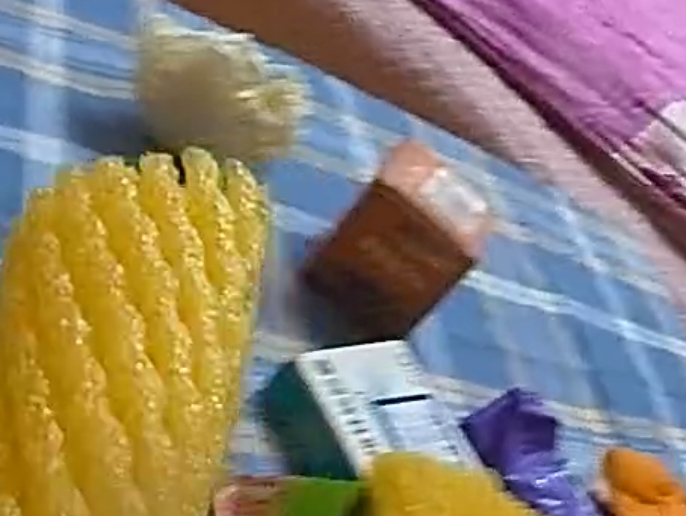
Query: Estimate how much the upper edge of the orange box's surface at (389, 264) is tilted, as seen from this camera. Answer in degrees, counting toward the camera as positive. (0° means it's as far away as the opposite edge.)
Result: 28
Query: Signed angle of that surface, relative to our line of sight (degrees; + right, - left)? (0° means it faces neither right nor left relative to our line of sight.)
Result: -17
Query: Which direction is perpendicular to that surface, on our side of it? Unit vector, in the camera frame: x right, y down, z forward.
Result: [-0.30, 0.44, -0.84]
